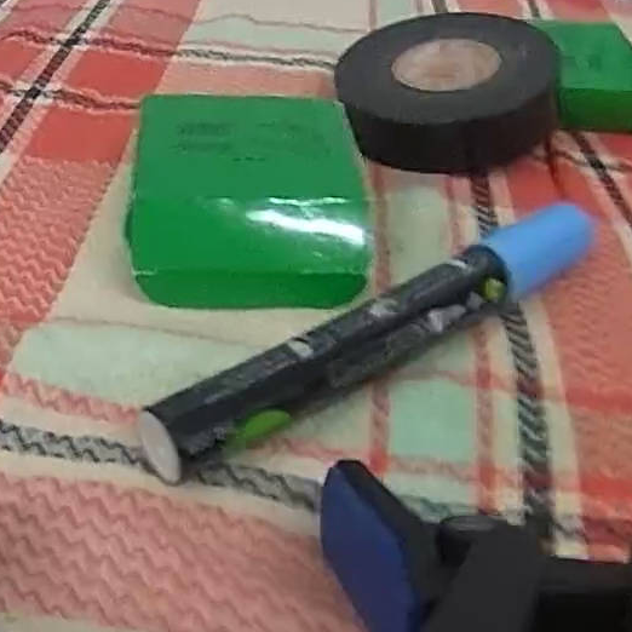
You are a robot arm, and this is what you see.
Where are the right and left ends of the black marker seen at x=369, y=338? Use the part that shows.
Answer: x=593, y=218 and x=140, y=450
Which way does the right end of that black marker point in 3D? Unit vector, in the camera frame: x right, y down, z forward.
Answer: (0.75, -0.35, 0.56)
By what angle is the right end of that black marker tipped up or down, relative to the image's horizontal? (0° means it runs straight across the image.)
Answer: 27 deg up
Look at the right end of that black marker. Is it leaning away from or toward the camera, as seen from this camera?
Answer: Away
